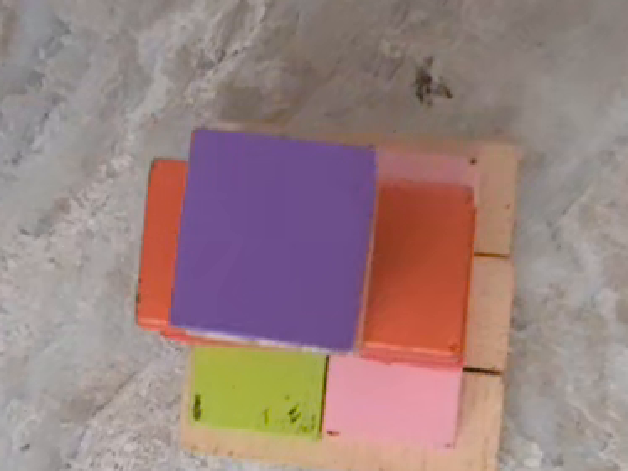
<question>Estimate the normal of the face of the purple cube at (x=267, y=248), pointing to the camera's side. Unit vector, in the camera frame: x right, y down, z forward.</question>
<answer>(-0.07, -0.10, -0.99)</answer>
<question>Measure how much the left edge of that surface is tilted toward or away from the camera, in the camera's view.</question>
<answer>6° away</answer>
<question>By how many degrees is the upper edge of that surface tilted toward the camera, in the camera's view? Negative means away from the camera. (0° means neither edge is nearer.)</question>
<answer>-5</answer>
